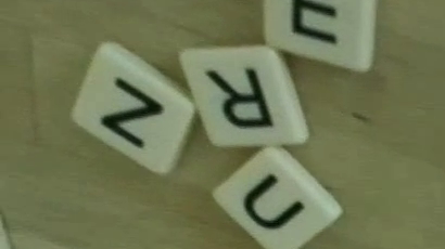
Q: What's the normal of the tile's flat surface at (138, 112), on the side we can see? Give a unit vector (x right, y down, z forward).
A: x=-0.47, y=0.29, z=-0.84
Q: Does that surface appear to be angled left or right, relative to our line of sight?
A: Left.
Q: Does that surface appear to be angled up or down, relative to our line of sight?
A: Down.
